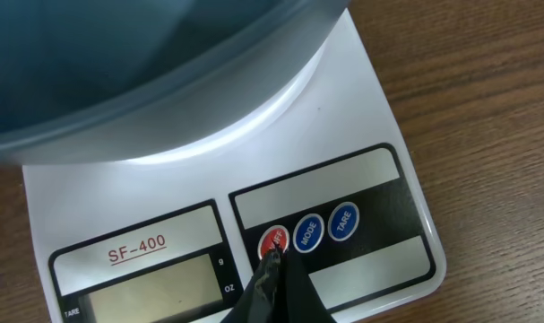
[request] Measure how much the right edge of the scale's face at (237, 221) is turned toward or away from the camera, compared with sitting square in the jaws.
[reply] 0 degrees
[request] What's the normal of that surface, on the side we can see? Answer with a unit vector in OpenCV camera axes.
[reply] (-0.06, -0.12, -0.99)
